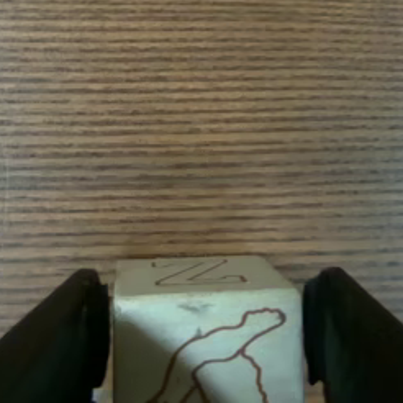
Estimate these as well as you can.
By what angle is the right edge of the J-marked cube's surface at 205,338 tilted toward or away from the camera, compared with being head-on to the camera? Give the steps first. Normal (right, down, forward): (0.12, 0.10, -0.99)
Result: away from the camera by 8°
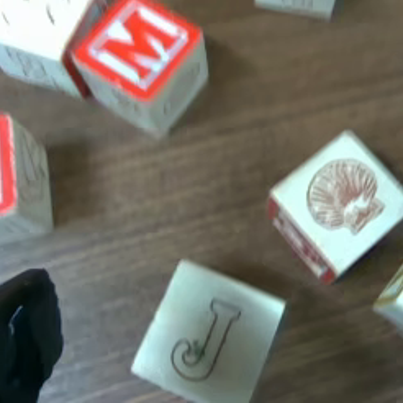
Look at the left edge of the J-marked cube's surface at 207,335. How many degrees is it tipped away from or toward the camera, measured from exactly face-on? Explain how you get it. Normal (right, down, forward): (-0.09, -0.22, -0.97)
Result: away from the camera by 5°
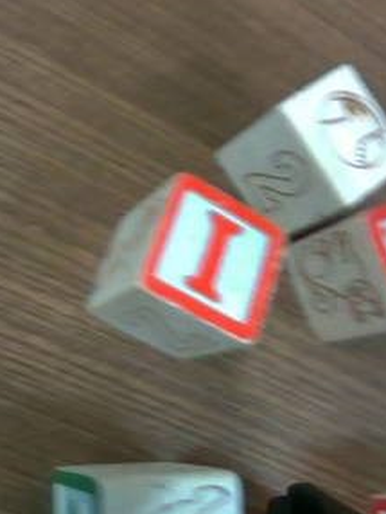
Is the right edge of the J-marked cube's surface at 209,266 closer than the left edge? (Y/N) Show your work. Normal (right, down, forward): (0.49, -0.26, -0.83)
Result: N
